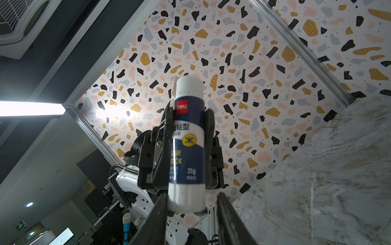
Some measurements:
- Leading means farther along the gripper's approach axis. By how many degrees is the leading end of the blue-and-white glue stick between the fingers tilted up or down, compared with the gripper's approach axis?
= 48° up
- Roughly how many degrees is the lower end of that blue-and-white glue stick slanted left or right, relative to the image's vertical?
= 1° left
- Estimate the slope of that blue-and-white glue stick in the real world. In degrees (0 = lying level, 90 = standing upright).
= 45°
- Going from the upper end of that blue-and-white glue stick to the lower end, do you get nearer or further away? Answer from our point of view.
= nearer
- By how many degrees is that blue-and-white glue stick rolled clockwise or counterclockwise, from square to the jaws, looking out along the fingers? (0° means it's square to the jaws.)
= 1° clockwise
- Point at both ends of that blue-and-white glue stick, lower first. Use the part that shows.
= (x=187, y=212) and (x=189, y=75)
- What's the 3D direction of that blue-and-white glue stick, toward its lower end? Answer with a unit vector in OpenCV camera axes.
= (-0.01, 0.97, -0.26)
